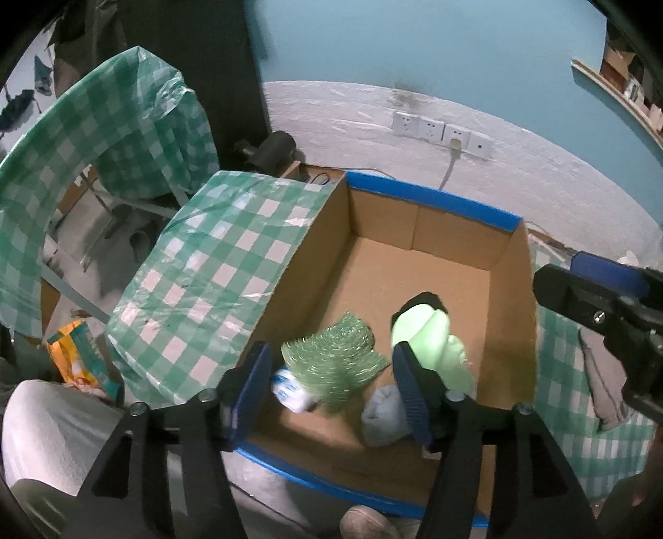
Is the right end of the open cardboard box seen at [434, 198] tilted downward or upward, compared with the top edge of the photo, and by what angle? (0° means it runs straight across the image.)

15 deg down.

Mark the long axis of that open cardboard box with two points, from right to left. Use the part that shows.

[519, 226] and [346, 179]

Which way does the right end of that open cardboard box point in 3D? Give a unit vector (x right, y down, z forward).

x=0.91, y=0.28, z=-0.32

